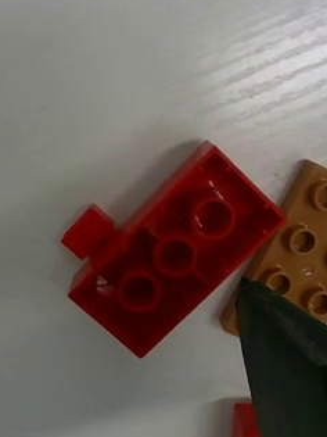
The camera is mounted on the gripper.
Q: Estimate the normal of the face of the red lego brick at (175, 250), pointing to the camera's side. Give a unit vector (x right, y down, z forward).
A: [0.03, 0.22, -0.97]
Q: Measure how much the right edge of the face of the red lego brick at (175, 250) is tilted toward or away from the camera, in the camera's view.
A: away from the camera by 3 degrees
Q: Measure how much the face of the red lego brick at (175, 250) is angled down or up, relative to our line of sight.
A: down by 16 degrees
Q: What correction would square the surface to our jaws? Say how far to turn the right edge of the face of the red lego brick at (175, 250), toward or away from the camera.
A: turn it away from the camera by 2 degrees
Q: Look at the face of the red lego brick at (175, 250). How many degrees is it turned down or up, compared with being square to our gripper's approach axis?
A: up by 36 degrees
